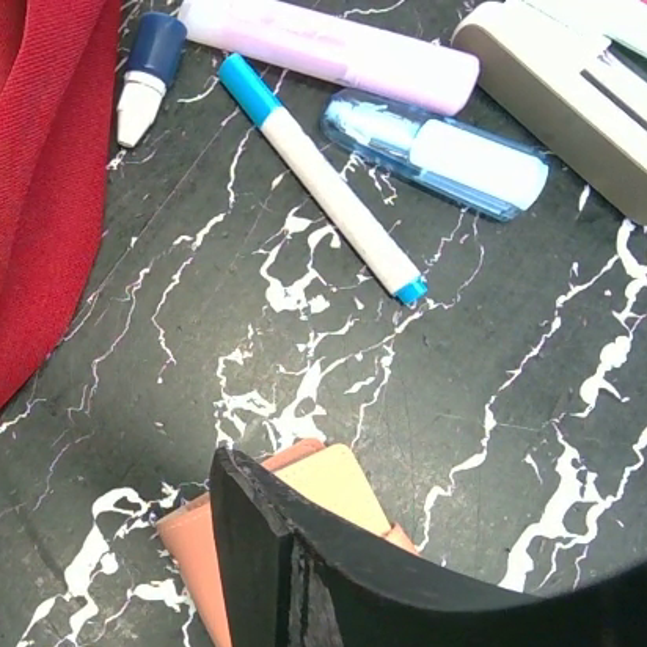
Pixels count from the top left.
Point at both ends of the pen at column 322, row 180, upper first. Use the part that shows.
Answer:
column 224, row 60 and column 418, row 300
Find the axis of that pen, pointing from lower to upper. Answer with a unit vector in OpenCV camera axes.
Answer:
x=-0.60, y=-0.80, z=0.03
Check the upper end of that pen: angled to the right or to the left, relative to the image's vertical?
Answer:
left
